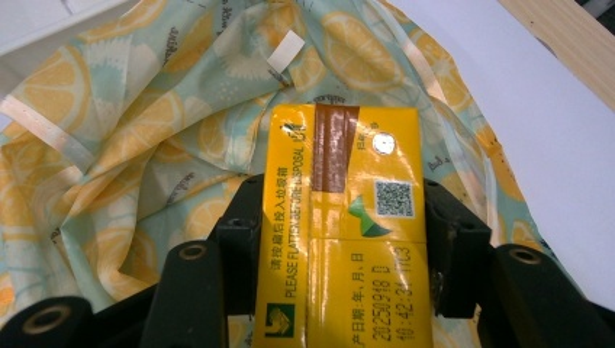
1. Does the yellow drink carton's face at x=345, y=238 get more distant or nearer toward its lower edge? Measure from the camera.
nearer
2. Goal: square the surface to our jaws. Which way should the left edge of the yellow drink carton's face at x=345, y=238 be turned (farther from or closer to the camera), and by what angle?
0 degrees
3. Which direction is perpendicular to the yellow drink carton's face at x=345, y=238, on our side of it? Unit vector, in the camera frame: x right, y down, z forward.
x=0.01, y=-0.35, z=-0.94
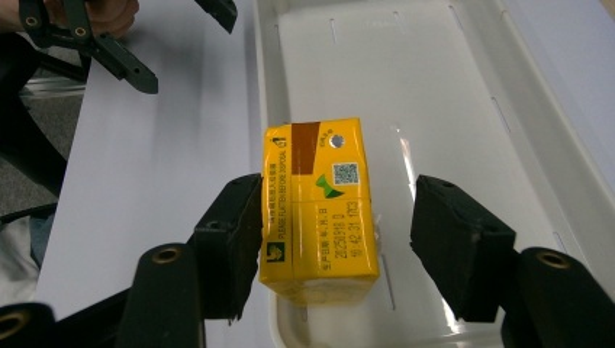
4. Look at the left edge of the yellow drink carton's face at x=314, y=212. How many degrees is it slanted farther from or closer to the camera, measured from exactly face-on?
3 degrees farther from the camera
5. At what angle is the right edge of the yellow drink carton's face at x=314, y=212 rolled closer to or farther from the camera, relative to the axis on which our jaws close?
5 degrees closer to the camera
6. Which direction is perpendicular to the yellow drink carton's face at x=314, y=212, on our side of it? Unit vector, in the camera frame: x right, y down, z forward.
x=-0.08, y=-0.45, z=-0.89
